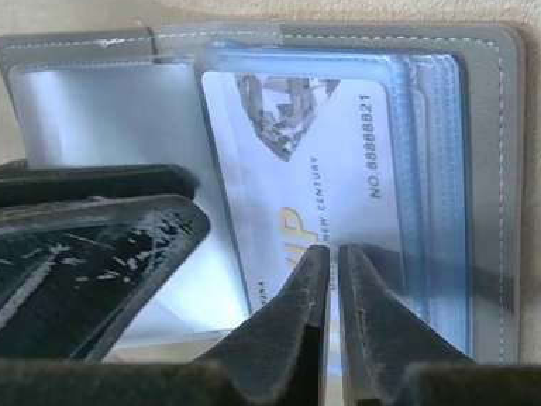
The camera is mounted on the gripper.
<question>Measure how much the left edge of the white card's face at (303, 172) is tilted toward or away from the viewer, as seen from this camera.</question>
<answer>away from the viewer by 39 degrees</answer>
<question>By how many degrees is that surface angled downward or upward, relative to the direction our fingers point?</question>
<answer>upward by 21 degrees</answer>
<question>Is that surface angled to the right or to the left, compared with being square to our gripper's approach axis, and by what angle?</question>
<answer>to the left by 34 degrees</answer>
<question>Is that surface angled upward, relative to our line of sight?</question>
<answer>no</answer>
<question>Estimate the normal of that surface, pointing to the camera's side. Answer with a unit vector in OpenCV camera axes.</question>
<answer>(-0.61, 0.44, -0.66)</answer>
